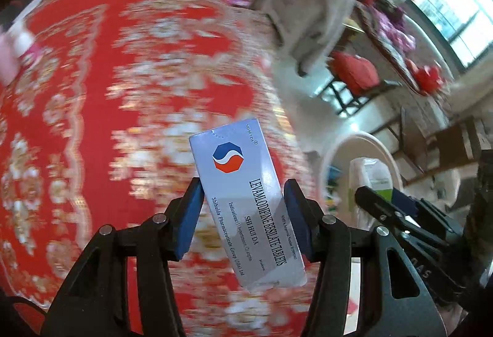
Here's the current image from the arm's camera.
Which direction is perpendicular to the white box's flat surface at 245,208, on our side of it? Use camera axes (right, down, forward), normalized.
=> x=0.04, y=-0.05, z=-1.00
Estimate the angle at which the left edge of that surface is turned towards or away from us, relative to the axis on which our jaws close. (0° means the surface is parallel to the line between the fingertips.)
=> 1° towards us
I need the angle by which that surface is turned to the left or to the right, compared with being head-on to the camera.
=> 2° to the right
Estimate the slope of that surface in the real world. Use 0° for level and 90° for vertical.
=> 17°
